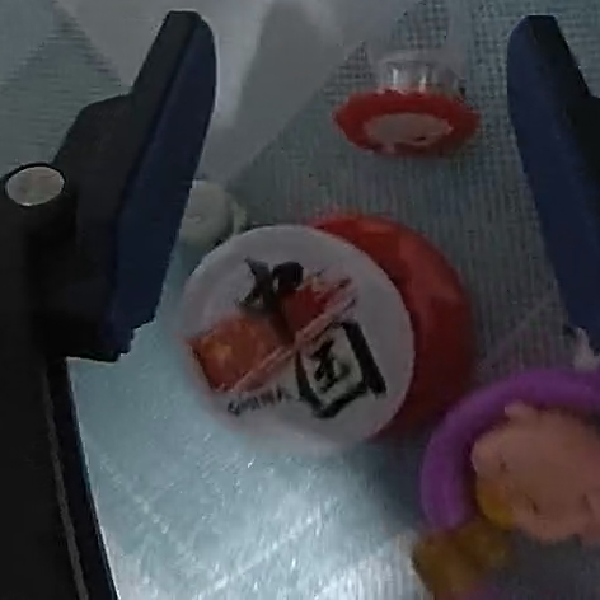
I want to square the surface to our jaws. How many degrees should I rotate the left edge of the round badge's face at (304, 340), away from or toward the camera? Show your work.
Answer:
Normal (right, down, forward): (-0.38, 0.04, -0.93)
Line between the fingertips: (1.00, 0.02, -0.07)
Result: Turn it toward the camera by 18°.
